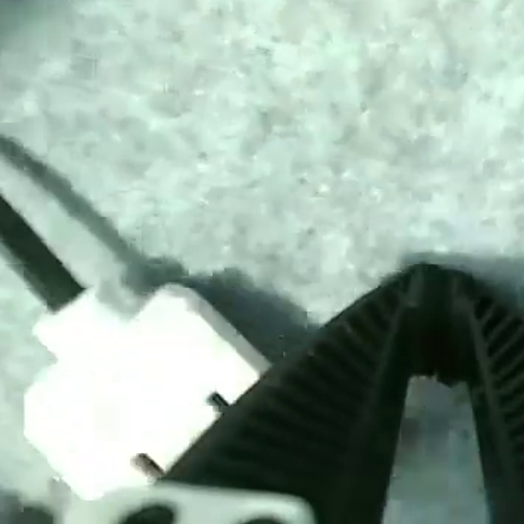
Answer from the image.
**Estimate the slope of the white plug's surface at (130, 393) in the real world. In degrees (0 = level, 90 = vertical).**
24°

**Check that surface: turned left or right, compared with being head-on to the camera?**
left

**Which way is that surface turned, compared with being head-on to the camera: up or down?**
down

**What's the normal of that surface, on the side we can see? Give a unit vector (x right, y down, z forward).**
[-0.19, 0.21, -0.96]

